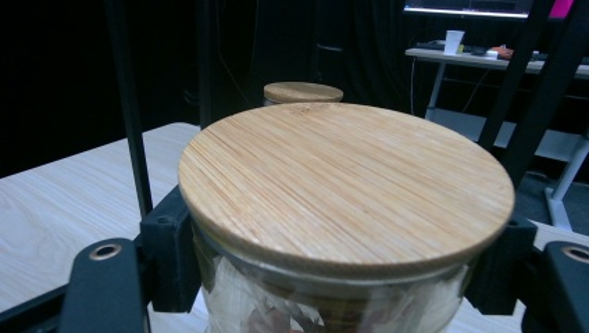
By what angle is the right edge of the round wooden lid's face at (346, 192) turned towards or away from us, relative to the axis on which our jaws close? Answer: away from us by 1°
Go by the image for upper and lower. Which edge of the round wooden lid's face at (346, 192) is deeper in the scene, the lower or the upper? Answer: the upper edge
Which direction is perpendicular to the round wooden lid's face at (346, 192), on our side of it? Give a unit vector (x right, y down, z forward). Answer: x=0.03, y=-0.85, z=-0.53
